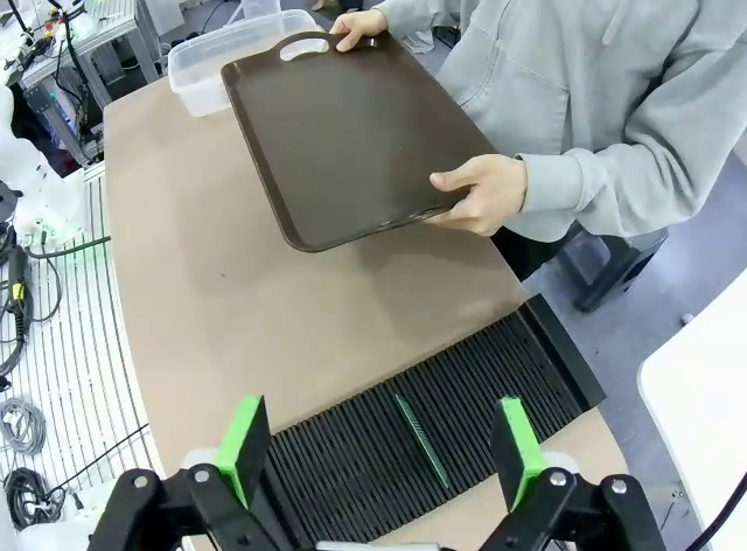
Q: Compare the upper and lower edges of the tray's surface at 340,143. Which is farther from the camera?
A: The upper edge.
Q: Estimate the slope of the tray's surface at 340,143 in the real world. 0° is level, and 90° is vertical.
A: 4 deg.
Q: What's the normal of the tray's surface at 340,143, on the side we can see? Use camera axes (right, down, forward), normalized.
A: [0.05, -0.46, -0.89]
